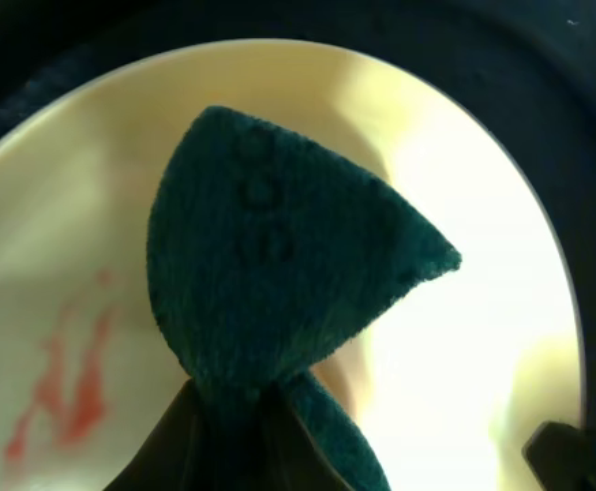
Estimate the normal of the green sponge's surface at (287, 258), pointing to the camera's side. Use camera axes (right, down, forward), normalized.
x=0.31, y=-0.05, z=-0.95
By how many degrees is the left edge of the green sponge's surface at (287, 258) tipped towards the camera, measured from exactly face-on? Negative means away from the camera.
16
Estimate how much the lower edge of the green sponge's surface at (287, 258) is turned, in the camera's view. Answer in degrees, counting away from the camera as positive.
-1
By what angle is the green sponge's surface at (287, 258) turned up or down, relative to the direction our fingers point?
up by 29 deg
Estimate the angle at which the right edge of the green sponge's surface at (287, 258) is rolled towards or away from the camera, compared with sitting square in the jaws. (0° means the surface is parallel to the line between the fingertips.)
away from the camera by 9 deg
